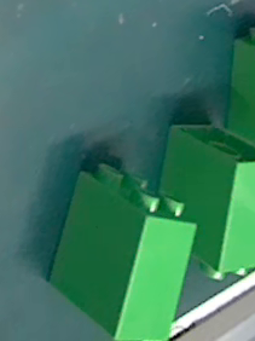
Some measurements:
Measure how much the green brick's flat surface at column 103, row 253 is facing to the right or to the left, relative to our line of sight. 37 degrees to the left
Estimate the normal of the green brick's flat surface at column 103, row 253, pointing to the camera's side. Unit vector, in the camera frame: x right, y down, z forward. [-0.57, 0.06, -0.82]
